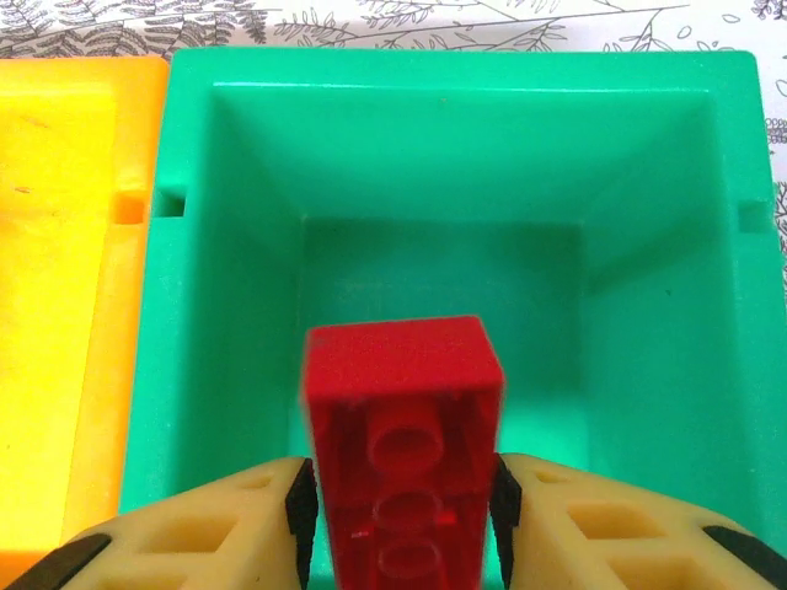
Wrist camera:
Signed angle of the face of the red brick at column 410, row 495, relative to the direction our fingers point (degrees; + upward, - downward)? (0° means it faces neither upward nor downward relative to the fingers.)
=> -2
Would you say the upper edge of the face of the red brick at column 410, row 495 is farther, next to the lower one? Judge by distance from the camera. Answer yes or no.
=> no
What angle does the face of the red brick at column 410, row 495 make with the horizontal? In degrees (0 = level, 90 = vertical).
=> 39°
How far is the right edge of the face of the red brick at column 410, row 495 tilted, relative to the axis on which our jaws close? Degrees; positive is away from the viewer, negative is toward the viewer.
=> 2
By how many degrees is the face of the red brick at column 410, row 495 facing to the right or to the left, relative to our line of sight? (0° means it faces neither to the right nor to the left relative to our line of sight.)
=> right by 6°
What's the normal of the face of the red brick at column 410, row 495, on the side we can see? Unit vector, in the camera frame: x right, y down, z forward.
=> [0.04, 0.46, -0.89]
